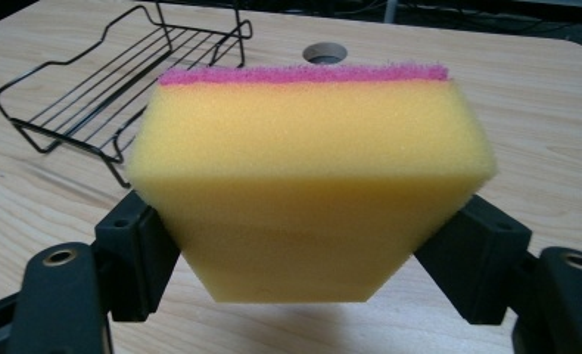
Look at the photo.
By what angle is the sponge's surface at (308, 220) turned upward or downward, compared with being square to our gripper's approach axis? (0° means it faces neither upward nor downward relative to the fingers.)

Downward by 38 deg.

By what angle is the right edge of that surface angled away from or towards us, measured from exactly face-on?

Away from us by 5 deg.

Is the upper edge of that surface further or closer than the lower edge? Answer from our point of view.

Closer.

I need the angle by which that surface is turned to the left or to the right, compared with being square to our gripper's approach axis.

To the left by 2 deg.

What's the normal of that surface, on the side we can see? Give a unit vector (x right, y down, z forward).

x=0.01, y=0.83, z=-0.56

